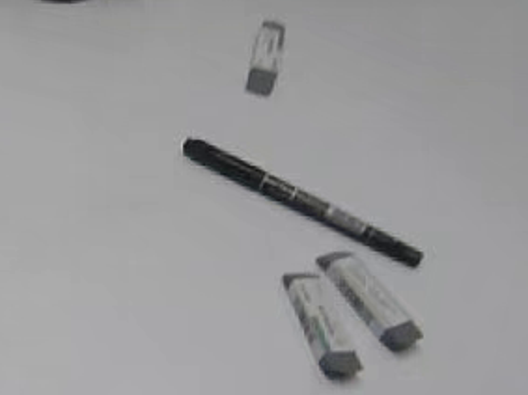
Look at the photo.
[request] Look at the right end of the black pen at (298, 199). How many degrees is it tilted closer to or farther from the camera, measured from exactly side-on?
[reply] 3° closer to the camera
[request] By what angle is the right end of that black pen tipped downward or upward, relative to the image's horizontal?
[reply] 26° downward
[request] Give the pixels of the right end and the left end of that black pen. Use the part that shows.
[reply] (421, 260) and (184, 143)
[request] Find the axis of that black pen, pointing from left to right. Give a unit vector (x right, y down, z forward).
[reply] [0.87, 0.48, -0.08]
